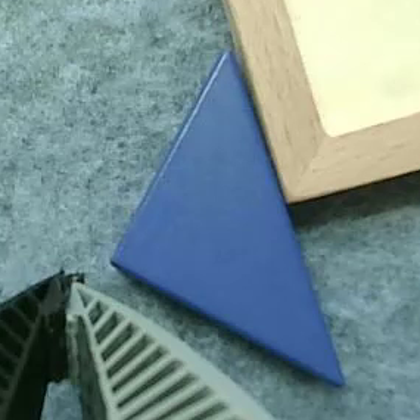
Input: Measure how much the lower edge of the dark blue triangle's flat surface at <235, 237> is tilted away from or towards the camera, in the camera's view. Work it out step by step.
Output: Normal (right, down, forward): [0.02, -0.06, -1.00]
Result: 1 degree towards.
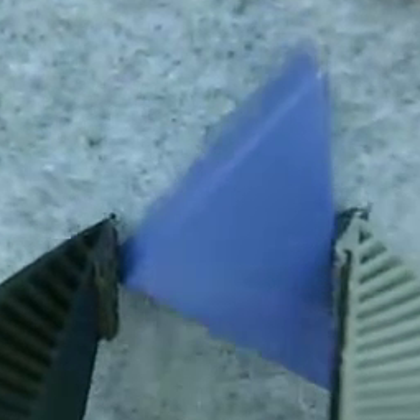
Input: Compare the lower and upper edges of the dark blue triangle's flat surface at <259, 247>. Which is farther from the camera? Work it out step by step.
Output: Normal (right, down, forward): [0.07, 0.56, -0.82]
Result: Lower.
